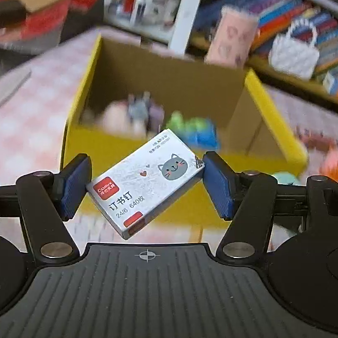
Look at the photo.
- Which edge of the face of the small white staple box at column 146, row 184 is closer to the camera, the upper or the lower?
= the lower edge
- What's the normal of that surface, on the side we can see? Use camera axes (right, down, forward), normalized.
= x=0.03, y=-0.43, z=-0.90
